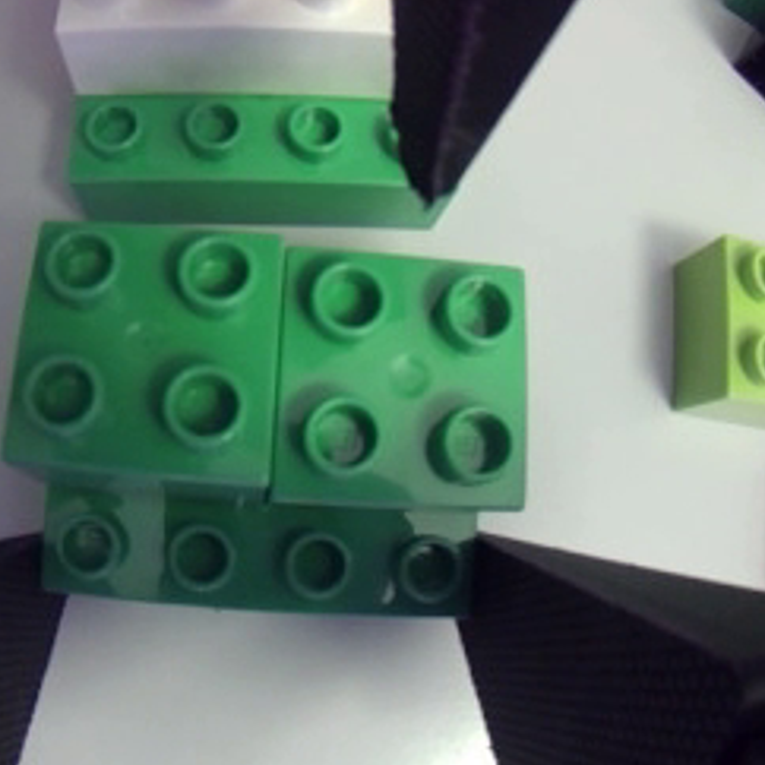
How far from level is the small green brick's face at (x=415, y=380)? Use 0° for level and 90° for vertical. 3°
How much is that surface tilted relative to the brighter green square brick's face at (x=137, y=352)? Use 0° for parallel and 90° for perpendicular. 4°
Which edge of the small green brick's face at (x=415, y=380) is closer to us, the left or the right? the left edge
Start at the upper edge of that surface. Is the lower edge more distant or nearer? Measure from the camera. nearer
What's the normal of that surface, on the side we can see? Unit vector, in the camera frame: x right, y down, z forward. x=0.16, y=-0.21, z=-0.96
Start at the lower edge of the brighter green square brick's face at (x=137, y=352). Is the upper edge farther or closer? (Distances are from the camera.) farther
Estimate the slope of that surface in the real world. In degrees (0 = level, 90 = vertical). 7°
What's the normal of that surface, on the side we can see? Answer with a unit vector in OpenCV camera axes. x=0.11, y=-0.26, z=-0.96
